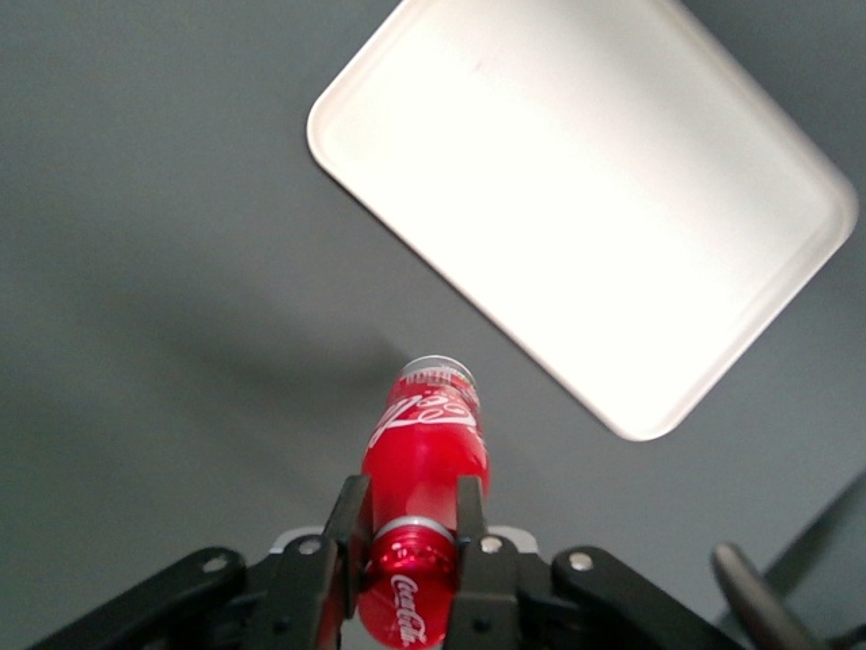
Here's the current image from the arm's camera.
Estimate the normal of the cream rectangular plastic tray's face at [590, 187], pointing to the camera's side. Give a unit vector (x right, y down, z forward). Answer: [0.06, 0.13, -0.99]
